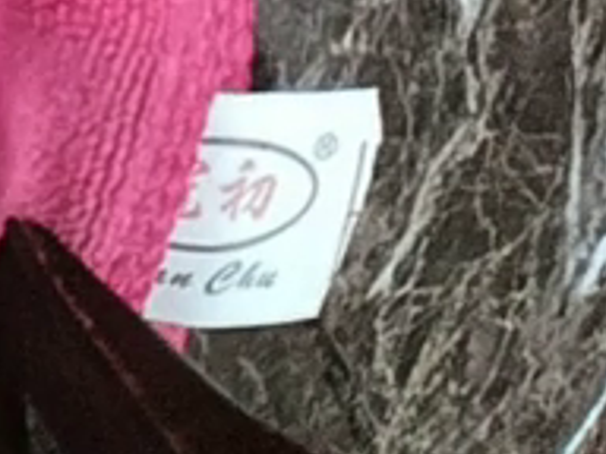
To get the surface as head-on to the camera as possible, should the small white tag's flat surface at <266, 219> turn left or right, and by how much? turn it left by 39°
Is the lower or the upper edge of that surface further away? lower
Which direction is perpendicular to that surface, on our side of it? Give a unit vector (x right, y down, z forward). [0.61, 0.39, -0.69]
